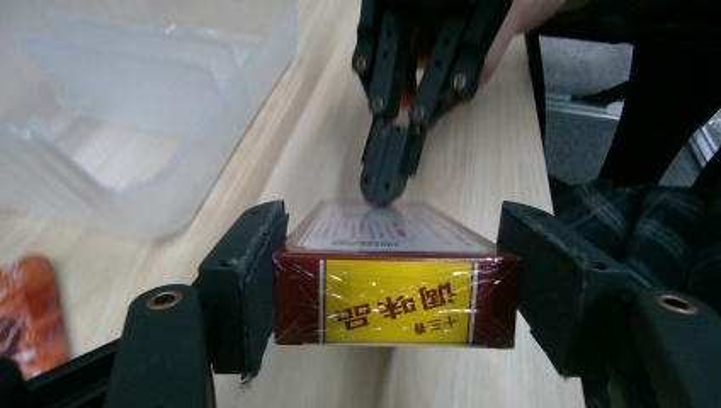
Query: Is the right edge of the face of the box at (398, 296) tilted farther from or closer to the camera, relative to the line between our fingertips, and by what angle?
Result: 1 degree farther
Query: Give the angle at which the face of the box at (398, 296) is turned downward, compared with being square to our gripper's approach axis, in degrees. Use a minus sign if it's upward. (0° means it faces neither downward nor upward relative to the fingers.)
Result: -12
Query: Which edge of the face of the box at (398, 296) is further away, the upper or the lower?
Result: Lower
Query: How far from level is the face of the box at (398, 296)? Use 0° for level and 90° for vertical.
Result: 43 degrees
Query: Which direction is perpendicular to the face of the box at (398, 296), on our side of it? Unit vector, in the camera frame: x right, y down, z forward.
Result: [0.01, 0.10, -0.99]
